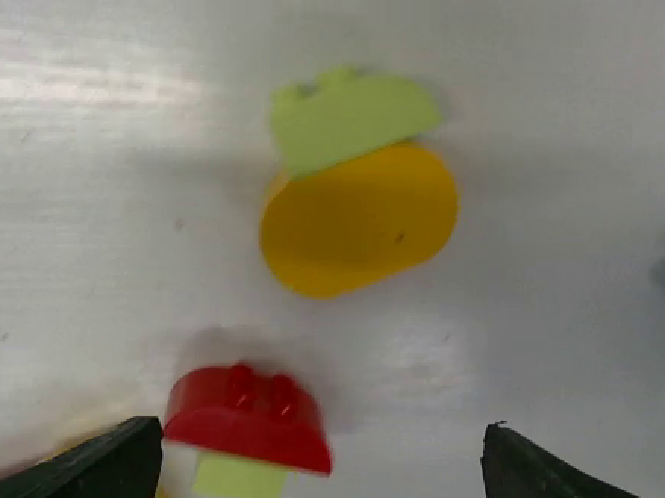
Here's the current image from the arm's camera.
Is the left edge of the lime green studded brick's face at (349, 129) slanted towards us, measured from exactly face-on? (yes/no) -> Yes
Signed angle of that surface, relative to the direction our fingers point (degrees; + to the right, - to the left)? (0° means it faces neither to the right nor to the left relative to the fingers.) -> 9
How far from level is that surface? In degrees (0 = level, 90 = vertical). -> 2 deg
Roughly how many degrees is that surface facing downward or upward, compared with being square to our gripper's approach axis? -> 26 deg up
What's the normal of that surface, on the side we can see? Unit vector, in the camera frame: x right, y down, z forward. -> (0.12, 0.22, -0.97)
